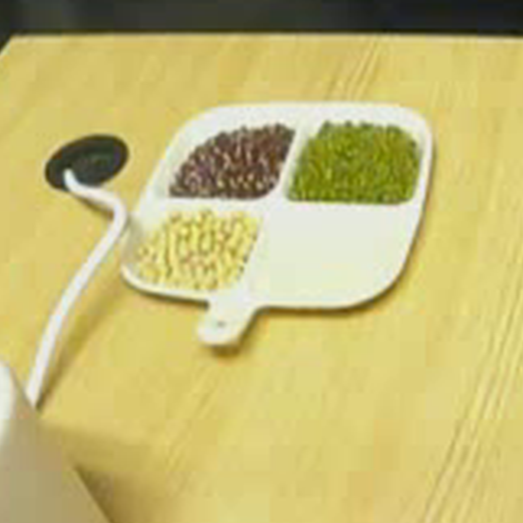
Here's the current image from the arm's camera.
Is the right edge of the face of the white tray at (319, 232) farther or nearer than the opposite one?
nearer
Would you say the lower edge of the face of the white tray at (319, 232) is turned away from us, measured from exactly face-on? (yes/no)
no
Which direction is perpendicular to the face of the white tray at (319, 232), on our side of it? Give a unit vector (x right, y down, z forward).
[-0.21, -0.67, -0.71]
